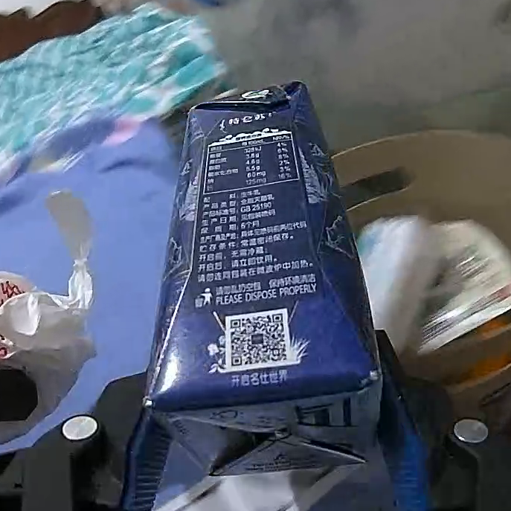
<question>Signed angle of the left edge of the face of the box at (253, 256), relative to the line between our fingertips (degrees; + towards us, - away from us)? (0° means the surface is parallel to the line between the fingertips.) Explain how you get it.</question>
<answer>Normal (right, down, forward): (-0.15, -0.68, -0.72)
Line between the fingertips: (1.00, 0.00, -0.04)
Result: -7</answer>
